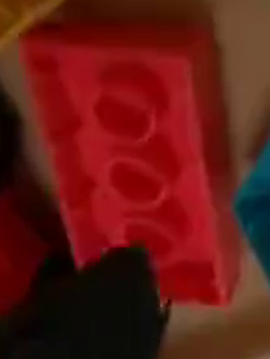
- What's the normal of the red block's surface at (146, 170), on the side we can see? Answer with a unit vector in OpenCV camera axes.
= (-0.36, 0.61, -0.70)
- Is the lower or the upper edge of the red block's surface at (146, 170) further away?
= Lower.
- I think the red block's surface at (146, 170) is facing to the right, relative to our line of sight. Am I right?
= No.
